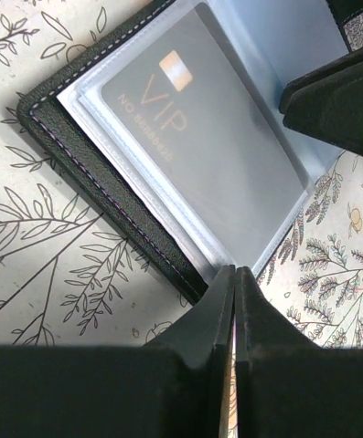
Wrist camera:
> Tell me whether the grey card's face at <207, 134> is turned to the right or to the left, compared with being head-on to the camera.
right
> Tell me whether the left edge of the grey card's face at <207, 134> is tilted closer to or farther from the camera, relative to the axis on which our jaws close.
closer
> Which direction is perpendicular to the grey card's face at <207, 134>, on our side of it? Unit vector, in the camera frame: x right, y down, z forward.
[0.56, 0.04, -0.83]
